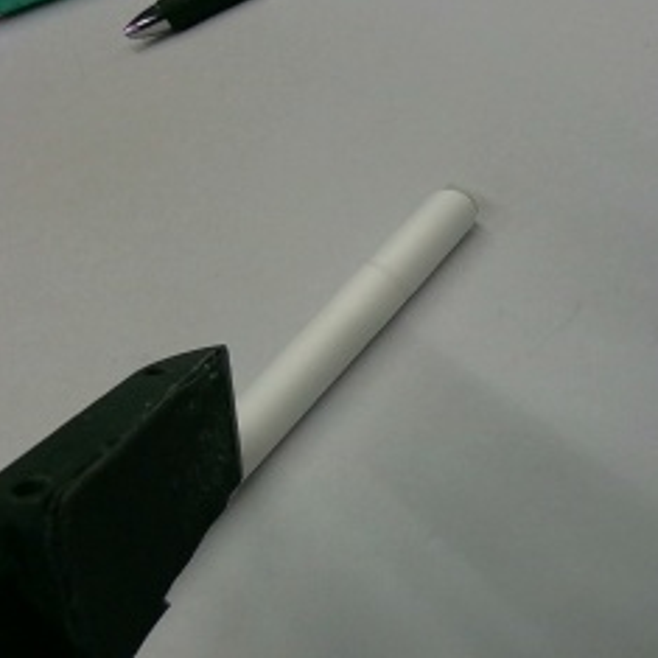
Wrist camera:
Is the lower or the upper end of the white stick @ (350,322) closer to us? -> the lower end
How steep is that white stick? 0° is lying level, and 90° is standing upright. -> 1°
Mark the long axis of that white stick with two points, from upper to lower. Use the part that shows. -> (468,196) and (223,457)
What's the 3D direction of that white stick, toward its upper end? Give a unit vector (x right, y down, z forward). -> x=0.67, y=-0.73, z=0.14
